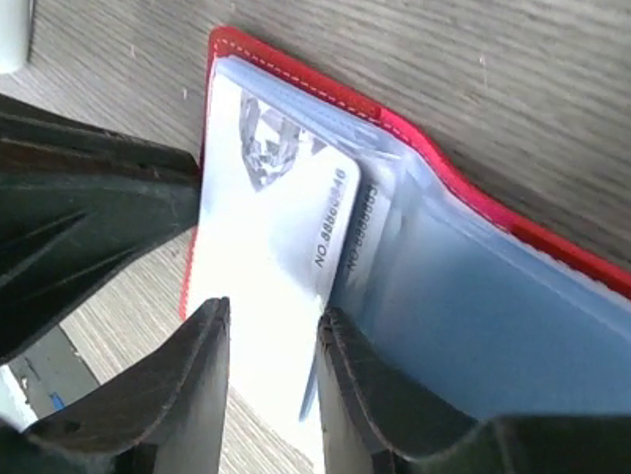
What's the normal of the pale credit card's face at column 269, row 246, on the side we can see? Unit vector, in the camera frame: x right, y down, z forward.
[-0.70, 0.22, -0.68]
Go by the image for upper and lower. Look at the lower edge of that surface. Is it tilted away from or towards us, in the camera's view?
Away.
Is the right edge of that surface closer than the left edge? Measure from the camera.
Yes.
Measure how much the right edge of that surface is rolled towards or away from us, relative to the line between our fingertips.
Towards by 47 deg.
